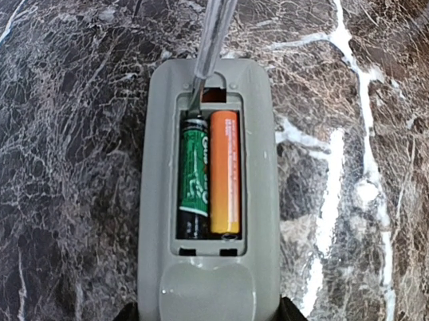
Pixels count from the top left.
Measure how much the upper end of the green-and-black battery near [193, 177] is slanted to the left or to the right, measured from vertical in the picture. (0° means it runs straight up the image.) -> 0°.
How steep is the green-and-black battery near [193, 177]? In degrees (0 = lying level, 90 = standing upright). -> 2°.
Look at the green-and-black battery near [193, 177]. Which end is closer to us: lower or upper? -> Lower.
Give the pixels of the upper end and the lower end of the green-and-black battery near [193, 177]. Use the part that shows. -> [194, 116] and [193, 239]
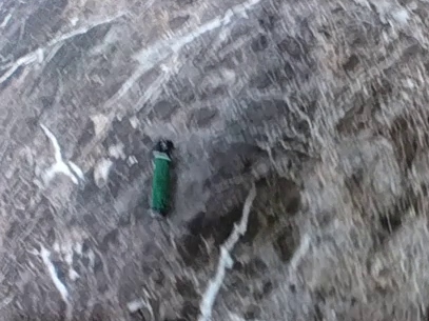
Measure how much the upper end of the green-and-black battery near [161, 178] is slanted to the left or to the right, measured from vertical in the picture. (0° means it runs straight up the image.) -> 2° right.
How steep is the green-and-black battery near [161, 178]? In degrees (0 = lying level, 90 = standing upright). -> 5°.
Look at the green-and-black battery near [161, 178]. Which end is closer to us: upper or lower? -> Lower.
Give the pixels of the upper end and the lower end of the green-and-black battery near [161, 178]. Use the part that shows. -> [164, 140] and [160, 216]
